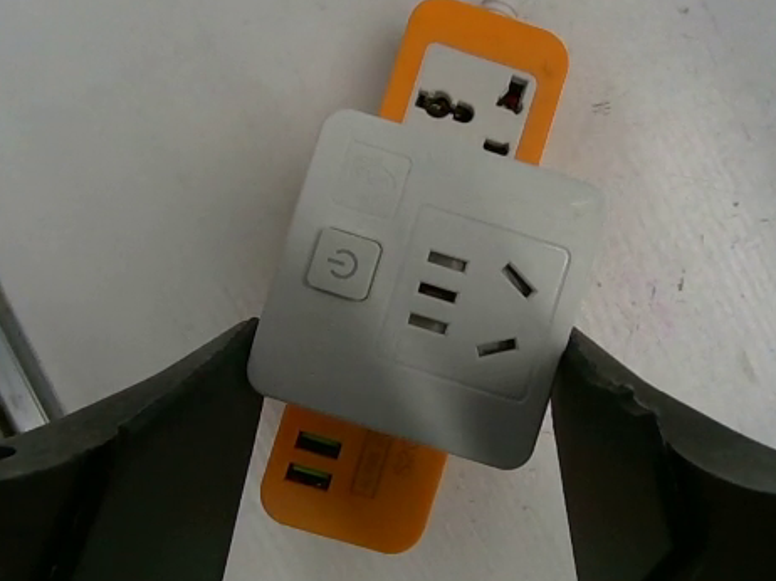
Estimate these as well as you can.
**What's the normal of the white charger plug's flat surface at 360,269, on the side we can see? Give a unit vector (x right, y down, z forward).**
x=-0.04, y=-0.07, z=-1.00

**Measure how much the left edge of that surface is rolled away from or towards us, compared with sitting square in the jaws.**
2° towards

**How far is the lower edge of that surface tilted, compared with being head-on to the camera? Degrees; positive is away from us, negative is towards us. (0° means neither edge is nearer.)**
-6

